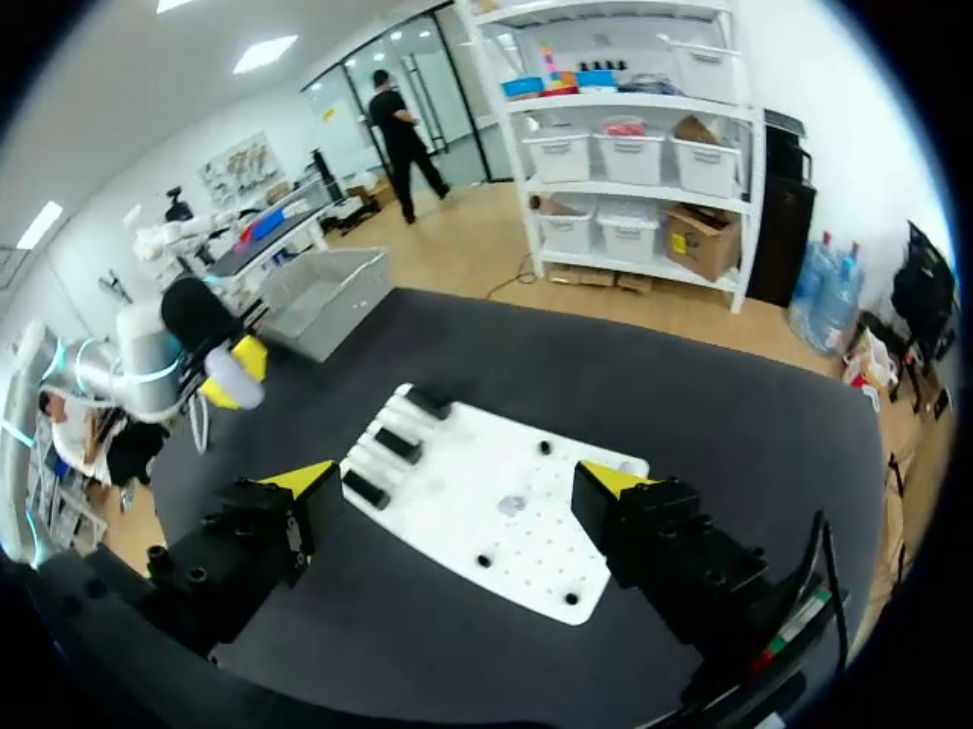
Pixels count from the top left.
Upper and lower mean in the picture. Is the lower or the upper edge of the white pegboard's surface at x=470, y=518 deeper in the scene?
The upper edge
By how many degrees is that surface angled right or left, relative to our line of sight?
15 degrees left
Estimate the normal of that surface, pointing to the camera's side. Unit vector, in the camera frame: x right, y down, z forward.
[-0.22, -0.66, -0.72]
